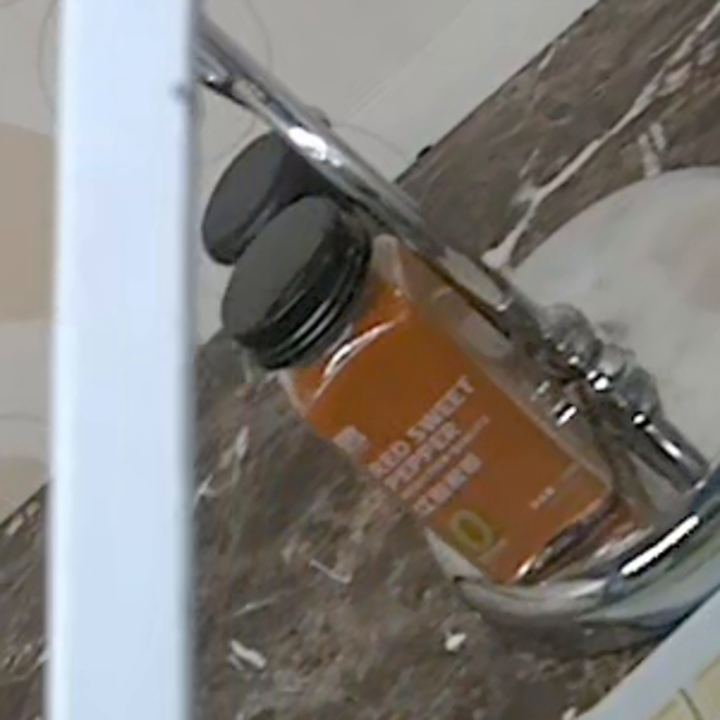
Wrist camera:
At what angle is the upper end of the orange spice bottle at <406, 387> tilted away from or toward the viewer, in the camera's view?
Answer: Toward by 26°.
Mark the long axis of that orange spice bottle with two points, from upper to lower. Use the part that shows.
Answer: <258, 227> and <563, 557>
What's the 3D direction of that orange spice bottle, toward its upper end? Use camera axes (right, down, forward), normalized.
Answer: x=-0.64, y=-0.65, z=-0.41
